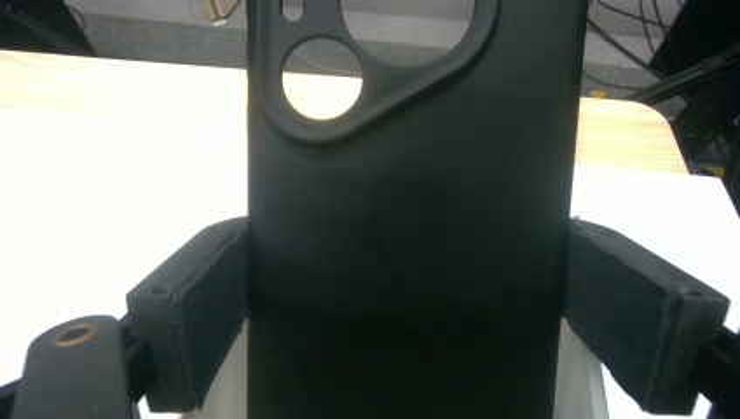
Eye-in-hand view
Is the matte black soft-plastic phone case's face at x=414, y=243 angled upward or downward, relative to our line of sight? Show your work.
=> Normal (right, down, forward): [-0.01, 0.09, -1.00]
Result: downward
